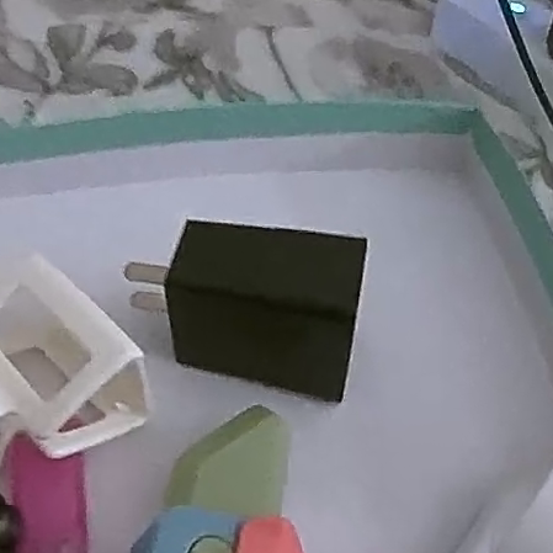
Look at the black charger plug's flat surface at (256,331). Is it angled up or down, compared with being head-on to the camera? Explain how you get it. Normal (right, down, forward): (-0.23, 0.65, -0.72)
Result: Down.
